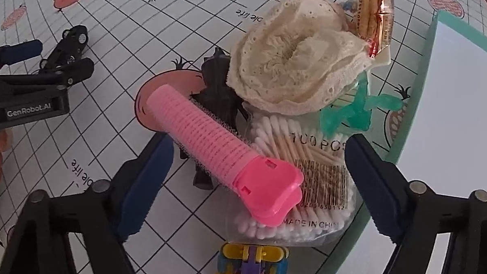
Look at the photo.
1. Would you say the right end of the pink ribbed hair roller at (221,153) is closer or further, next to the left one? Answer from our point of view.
Closer.
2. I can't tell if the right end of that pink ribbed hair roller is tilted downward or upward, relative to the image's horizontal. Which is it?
Down.
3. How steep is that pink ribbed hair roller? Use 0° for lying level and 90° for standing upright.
13°.
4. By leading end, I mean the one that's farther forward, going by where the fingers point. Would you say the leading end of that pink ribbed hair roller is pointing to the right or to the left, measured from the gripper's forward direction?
Left.
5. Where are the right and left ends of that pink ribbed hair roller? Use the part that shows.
(296,206) and (152,92)
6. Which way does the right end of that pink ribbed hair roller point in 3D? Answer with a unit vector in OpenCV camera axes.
x=0.72, y=0.50, z=-0.49
